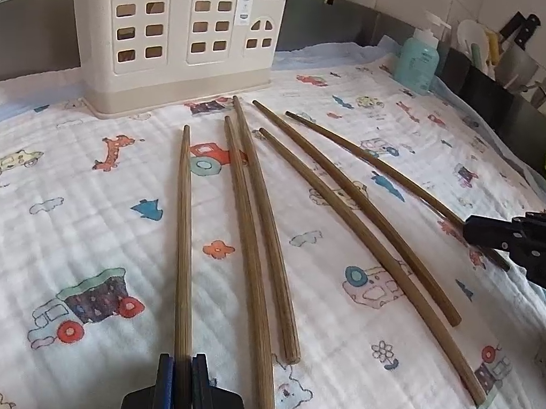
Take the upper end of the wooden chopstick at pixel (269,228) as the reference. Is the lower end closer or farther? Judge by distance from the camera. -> closer
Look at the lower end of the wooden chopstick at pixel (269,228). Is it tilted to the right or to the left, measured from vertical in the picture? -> right
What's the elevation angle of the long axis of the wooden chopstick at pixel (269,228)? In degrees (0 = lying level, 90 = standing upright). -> 0 degrees
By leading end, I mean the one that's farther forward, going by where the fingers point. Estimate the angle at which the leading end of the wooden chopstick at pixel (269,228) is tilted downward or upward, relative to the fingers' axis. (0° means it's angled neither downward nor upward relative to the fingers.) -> up by 41 degrees
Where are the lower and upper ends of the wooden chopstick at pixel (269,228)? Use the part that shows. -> (292,364) and (234,96)
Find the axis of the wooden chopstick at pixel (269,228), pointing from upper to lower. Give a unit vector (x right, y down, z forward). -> [0.17, 0.68, -0.71]
